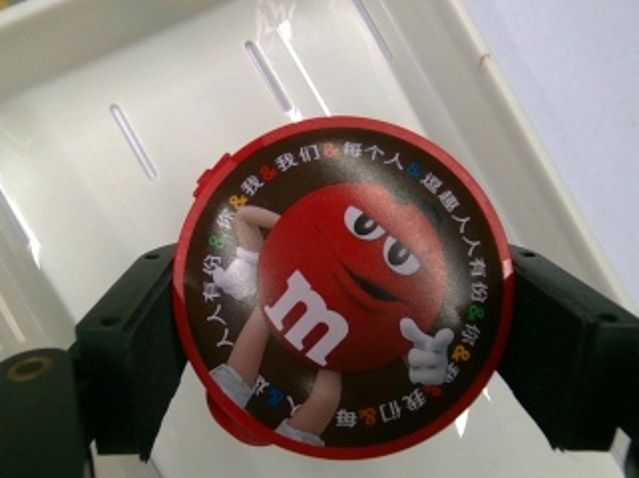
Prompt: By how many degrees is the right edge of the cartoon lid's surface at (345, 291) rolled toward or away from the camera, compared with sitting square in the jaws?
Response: 0 degrees

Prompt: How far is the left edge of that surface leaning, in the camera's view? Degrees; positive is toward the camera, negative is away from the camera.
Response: 7

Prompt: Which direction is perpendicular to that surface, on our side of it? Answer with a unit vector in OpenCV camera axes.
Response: [0.06, -0.03, -1.00]

